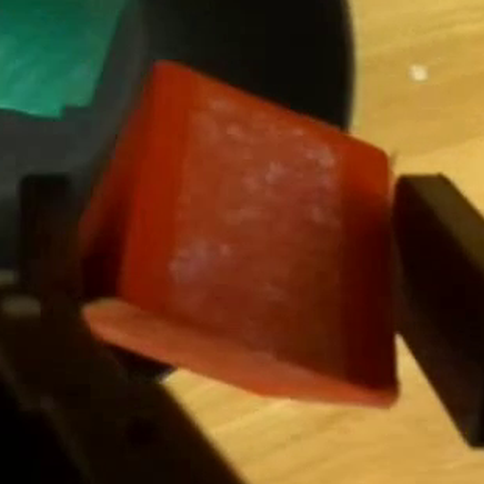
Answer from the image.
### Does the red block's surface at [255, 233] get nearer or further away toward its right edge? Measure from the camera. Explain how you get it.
Normal (right, down, forward): [0.41, -0.44, -0.80]
Result: further away

